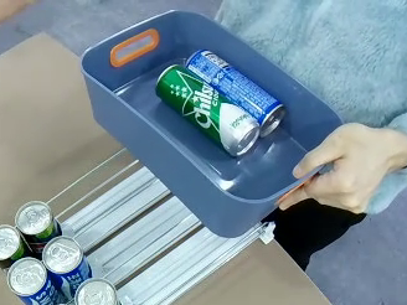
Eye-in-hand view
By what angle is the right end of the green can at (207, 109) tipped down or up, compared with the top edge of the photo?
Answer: 37° down
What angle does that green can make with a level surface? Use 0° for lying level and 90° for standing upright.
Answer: 1°
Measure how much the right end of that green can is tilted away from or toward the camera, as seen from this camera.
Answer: 25° toward the camera
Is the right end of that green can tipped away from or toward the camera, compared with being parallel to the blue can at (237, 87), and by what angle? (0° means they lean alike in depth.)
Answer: 1° away from the camera
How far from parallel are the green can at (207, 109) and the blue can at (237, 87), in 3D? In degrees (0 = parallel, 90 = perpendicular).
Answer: 2°
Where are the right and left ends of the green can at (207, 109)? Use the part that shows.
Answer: (253, 145) and (160, 75)
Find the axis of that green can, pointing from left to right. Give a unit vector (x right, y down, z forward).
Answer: [0.71, 0.60, -0.36]
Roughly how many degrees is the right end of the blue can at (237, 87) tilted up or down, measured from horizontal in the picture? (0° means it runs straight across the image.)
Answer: 38° down
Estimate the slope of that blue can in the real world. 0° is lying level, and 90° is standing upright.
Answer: 0°
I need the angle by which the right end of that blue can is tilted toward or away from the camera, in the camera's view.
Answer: 24° toward the camera
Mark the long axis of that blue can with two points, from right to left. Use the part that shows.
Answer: (280, 122) and (192, 54)
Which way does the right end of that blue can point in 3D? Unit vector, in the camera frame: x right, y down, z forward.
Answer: [0.69, 0.62, -0.38]
